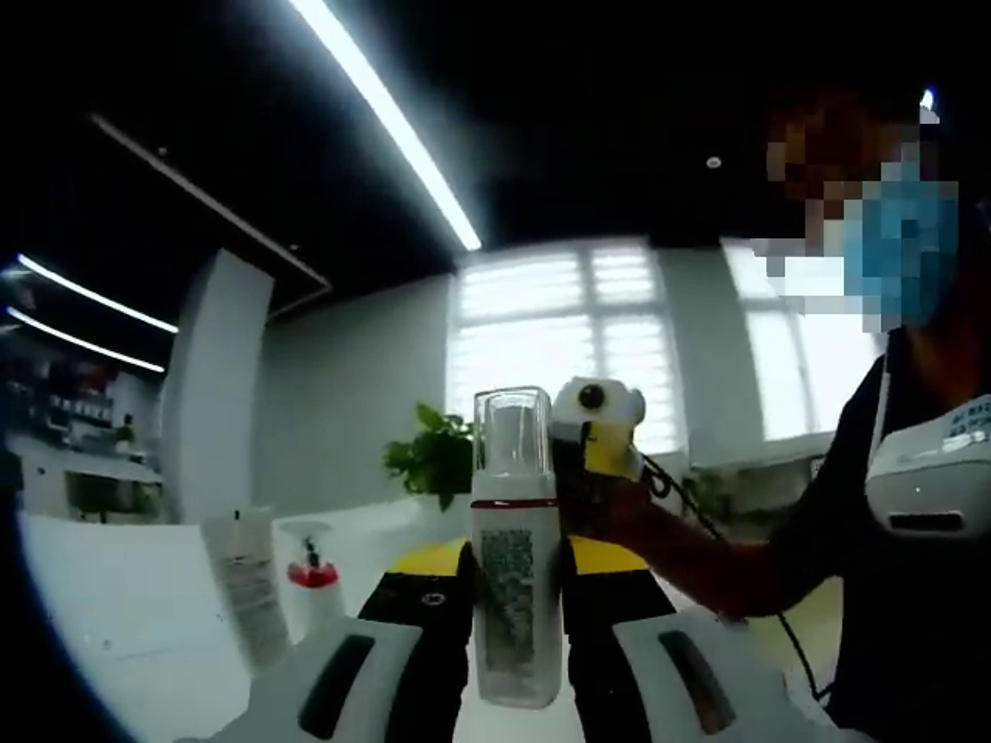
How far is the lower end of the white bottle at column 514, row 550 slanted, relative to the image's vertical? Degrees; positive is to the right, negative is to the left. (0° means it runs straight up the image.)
2

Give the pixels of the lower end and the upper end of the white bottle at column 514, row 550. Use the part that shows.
column 519, row 709 and column 510, row 386

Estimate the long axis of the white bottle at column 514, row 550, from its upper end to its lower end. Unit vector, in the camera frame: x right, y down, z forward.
[0.01, 0.92, -0.38]

